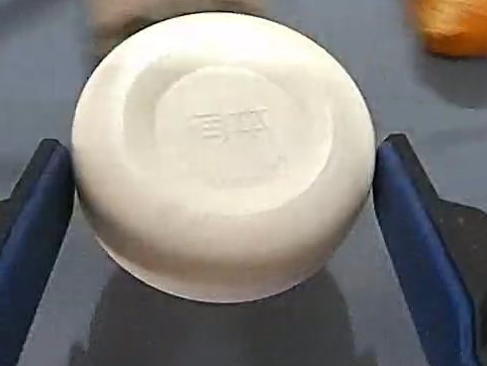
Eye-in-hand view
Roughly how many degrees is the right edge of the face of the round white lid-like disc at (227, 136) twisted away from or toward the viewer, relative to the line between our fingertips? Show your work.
Normal (right, down, forward): x=0.13, y=-0.32, z=-0.94
Line between the fingertips: x=1.00, y=0.00, z=0.05
Result: away from the viewer by 4°

